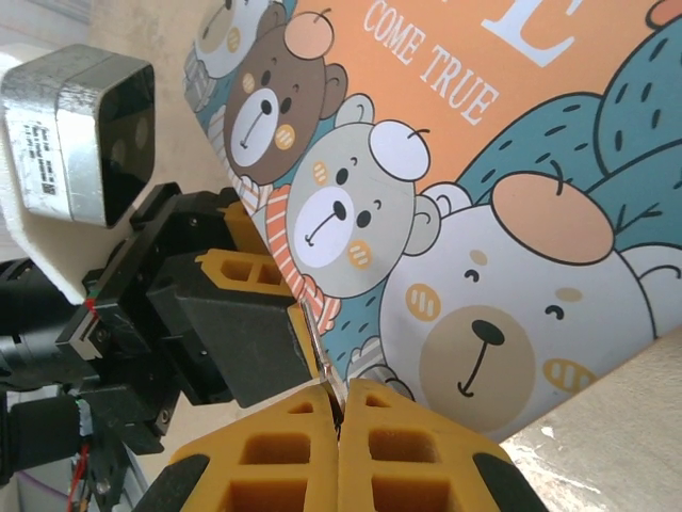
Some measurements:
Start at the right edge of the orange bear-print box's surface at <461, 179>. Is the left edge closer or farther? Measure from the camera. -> Farther.
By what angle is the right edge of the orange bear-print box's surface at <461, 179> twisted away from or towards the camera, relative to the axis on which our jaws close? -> Towards the camera by 42°.
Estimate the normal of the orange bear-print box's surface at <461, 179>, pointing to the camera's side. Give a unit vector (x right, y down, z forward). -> x=-0.68, y=-0.02, z=-0.73
